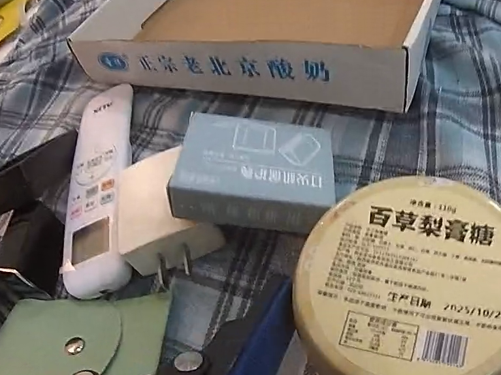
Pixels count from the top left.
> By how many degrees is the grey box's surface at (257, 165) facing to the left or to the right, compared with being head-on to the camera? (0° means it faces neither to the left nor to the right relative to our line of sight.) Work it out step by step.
Normal (right, down, forward): (0.08, -0.65, -0.76)
Result: 8 degrees to the right
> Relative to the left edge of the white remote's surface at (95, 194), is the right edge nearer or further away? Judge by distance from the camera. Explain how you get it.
Normal (right, down, forward): (-0.30, -0.59, -0.75)
Result: Nearer
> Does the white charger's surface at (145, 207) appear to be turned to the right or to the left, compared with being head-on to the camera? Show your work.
Normal (right, down, forward): (-0.32, -0.58, -0.75)
Result: To the left
